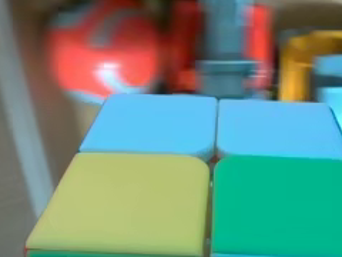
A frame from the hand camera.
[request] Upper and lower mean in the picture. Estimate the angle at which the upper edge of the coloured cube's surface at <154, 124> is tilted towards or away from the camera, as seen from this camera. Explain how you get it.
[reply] Normal (right, down, forward): (-0.01, -0.86, -0.50)
Result: away from the camera by 60°
